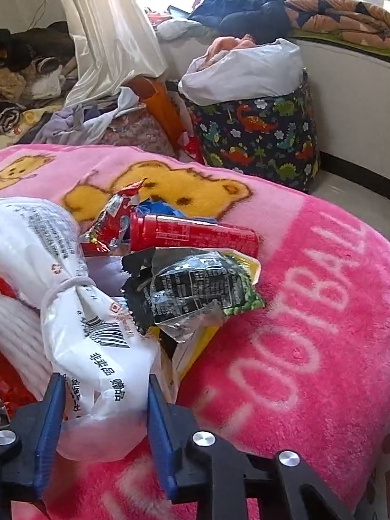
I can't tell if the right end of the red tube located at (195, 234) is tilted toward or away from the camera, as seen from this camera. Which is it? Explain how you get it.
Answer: Ends: right (260, 243); left (130, 229)
Axis, left to right (right, down, forward): x=0.97, y=0.08, z=0.22
Result: Away from the camera.
